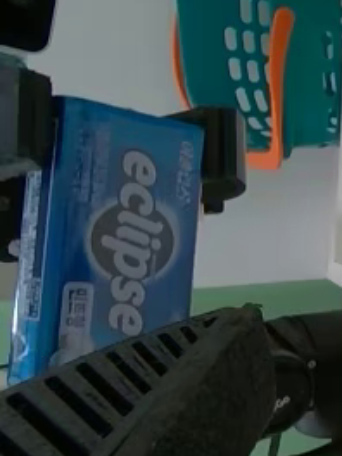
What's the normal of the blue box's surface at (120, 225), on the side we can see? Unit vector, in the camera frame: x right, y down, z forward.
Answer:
x=0.42, y=-0.02, z=-0.91
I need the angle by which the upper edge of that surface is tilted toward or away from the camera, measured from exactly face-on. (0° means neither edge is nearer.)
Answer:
Away by 2°.
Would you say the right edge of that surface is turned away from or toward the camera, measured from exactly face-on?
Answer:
Away.
